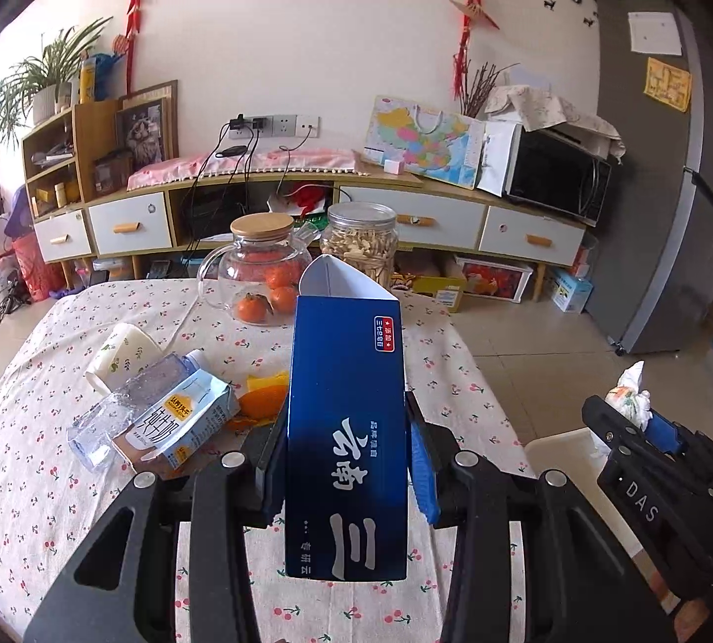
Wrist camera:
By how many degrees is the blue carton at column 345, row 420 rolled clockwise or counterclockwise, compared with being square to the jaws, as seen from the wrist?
0 deg
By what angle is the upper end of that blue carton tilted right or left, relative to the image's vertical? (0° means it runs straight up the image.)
0 deg
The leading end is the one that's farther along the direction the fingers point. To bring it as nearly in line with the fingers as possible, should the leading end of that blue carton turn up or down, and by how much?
turn it 51 deg down
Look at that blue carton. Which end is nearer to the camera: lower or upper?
lower
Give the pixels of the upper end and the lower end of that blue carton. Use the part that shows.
column 346, row 255 and column 344, row 581
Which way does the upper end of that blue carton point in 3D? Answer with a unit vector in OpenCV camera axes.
[0.00, -0.91, 0.42]
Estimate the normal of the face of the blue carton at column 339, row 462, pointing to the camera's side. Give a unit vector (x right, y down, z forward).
[0.10, -0.43, -0.90]
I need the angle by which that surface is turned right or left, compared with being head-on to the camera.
3 deg right
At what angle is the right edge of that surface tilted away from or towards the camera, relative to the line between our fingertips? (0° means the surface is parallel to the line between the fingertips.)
4 deg away
